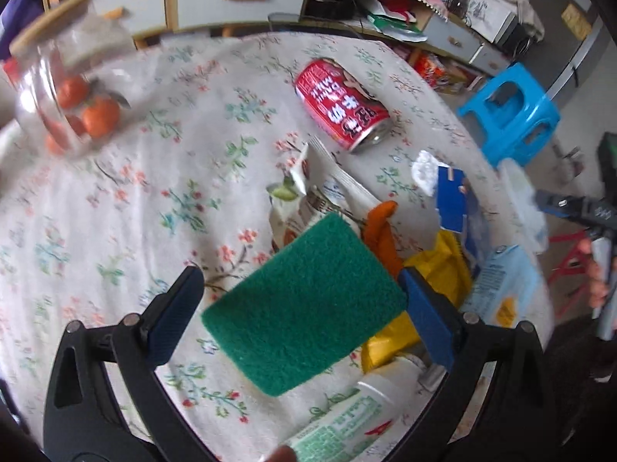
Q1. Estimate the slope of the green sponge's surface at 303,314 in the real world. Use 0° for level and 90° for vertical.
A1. 26 degrees

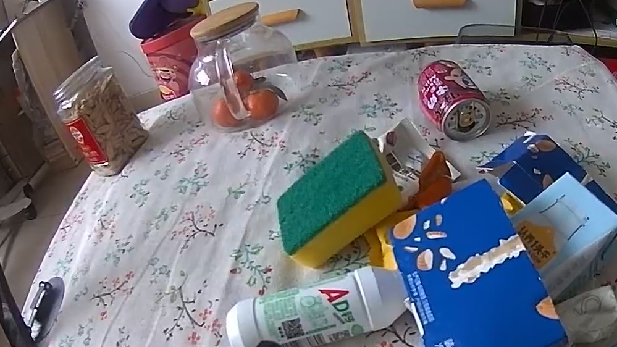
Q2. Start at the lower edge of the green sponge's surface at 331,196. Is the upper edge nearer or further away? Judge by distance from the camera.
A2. further away

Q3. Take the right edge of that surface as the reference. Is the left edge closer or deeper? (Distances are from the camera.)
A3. deeper

